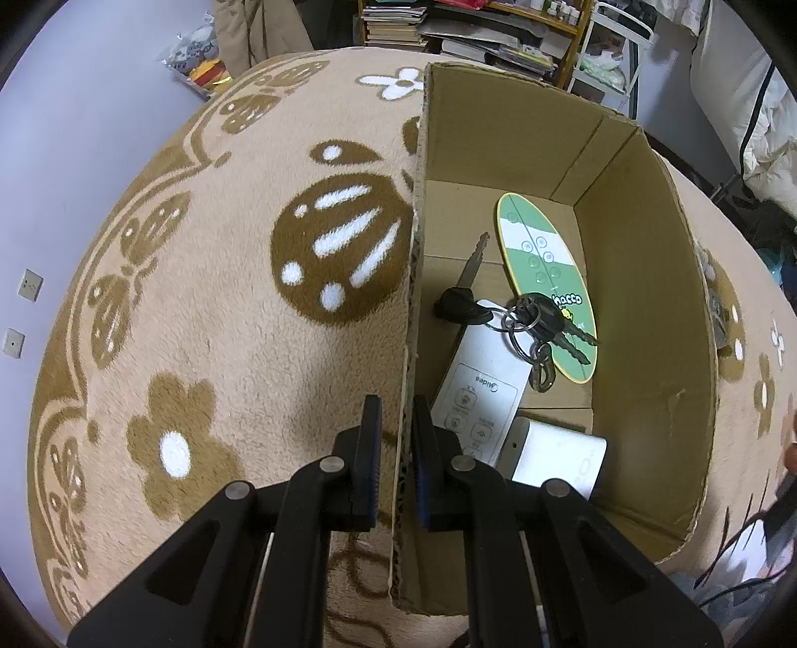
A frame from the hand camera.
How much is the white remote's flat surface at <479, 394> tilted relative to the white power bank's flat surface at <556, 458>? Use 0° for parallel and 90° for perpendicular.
1 degree

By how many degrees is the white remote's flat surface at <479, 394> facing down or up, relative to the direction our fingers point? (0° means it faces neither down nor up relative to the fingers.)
up by 30 degrees

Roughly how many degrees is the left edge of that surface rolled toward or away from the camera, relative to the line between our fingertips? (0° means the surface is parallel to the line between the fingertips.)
away by 1 degree

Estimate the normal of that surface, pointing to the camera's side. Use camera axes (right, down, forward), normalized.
[0.00, -0.26, -0.96]

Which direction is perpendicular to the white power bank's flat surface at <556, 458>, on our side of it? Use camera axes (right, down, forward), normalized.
[0.00, -0.25, -0.97]

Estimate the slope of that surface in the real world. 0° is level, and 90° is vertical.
3 degrees

